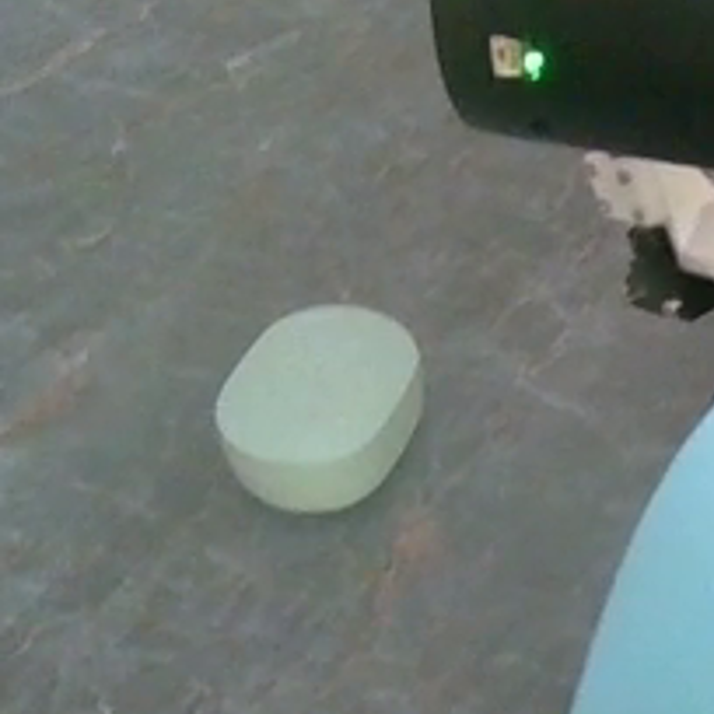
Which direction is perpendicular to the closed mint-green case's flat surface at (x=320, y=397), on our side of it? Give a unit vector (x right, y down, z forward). (-0.09, -0.70, -0.71)
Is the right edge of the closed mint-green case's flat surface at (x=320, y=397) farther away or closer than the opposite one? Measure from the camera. closer
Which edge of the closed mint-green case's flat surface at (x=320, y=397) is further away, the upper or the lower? upper
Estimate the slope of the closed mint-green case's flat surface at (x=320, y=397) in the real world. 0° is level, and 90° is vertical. 1°
